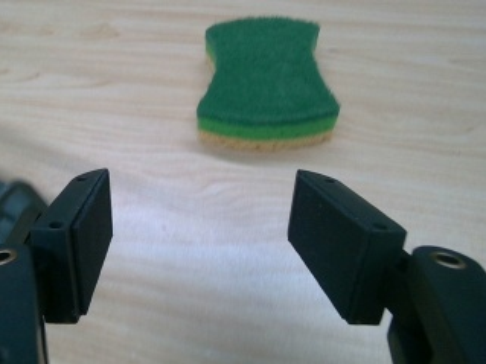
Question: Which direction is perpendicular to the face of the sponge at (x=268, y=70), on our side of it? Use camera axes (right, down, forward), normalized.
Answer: x=0.05, y=-0.56, z=-0.83

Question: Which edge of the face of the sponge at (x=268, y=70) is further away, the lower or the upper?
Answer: Upper.

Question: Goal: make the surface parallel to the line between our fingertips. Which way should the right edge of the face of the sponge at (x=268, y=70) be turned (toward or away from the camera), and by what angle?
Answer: Turn it away from the camera by 7 degrees.

